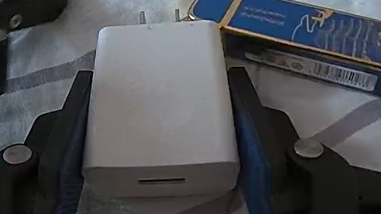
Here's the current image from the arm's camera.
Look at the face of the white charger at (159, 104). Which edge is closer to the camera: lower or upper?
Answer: Lower.
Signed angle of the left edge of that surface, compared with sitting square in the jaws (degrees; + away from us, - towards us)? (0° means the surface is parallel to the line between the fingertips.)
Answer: 4
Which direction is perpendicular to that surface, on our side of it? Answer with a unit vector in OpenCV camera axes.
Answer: [-0.01, -0.50, -0.86]
